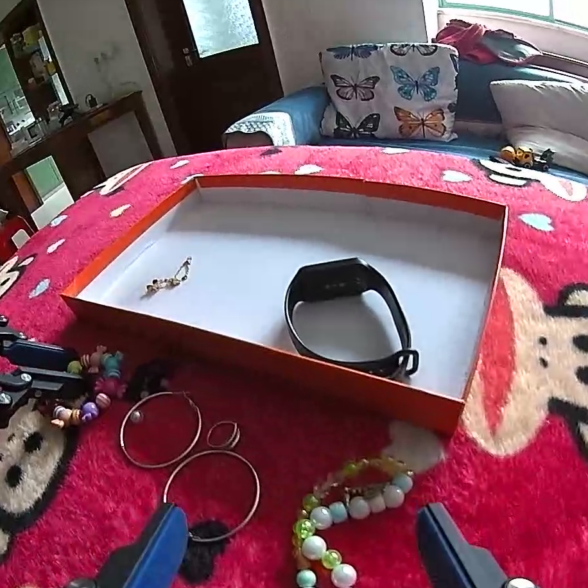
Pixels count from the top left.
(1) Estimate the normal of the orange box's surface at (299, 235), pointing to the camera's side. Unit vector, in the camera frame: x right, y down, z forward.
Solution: [-0.19, -0.75, -0.63]
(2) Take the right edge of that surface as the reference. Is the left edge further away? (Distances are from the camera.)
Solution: yes
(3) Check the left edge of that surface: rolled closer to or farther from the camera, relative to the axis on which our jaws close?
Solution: farther from the camera
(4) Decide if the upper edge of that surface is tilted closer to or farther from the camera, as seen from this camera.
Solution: farther from the camera
